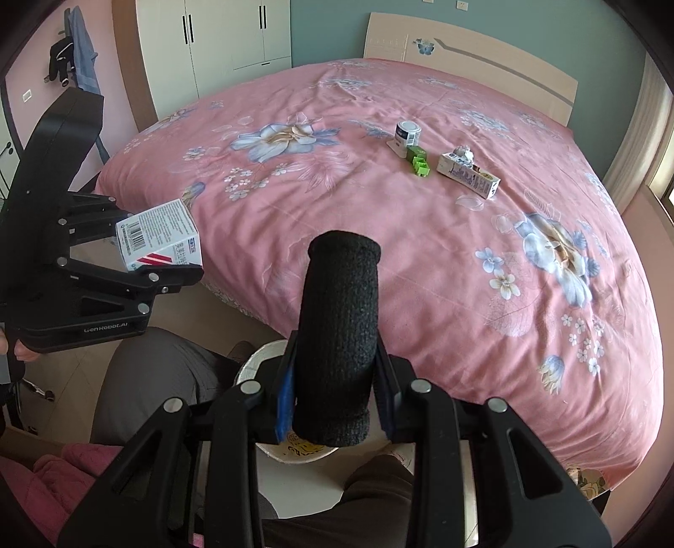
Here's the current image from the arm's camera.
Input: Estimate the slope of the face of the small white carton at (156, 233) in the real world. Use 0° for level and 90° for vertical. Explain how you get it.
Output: Normal (right, down, forward): (0.31, -0.56, -0.76)
Up: (0.03, -0.59, -0.81)
Result: 16 degrees
